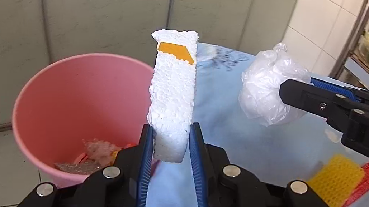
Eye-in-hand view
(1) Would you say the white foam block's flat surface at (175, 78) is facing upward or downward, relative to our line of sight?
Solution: Up.
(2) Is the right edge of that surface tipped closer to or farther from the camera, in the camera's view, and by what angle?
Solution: Farther by 14°.
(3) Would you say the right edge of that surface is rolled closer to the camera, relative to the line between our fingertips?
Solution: No.
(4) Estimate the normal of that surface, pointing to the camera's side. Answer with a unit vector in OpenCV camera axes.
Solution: x=0.23, y=-0.50, z=-0.83
